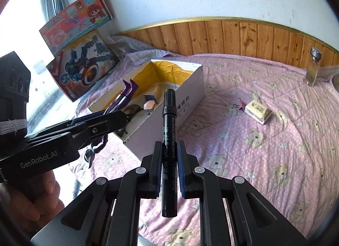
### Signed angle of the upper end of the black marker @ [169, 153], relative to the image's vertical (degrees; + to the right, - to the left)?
-1

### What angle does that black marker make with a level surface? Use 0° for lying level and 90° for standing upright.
13°.

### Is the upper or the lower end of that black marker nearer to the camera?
Lower.

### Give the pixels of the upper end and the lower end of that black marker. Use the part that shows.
[168, 89] and [170, 217]

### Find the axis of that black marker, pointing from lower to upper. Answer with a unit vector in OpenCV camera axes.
(-0.02, -0.89, 0.45)

